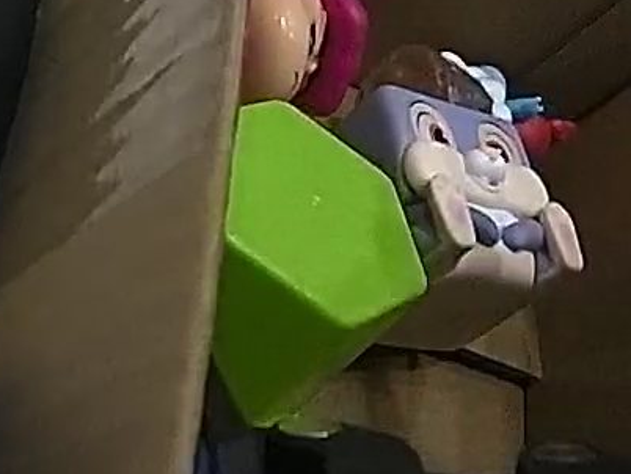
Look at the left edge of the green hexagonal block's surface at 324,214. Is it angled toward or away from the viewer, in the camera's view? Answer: toward the viewer
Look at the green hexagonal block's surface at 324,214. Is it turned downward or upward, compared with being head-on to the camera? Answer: upward
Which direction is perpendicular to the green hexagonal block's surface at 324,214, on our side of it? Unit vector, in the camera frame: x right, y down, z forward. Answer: x=0.59, y=-0.53, z=-0.61
